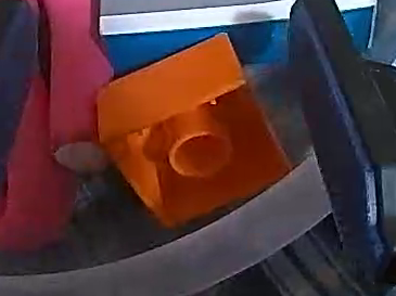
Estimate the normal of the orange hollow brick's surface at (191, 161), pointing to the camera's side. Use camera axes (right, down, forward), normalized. [0.16, 0.61, -0.77]
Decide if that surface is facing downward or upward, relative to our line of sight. Down
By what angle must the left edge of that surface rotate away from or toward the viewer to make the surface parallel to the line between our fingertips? Turn it away from the viewer by 7°
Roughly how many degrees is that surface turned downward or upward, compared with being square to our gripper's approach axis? Up by 3°
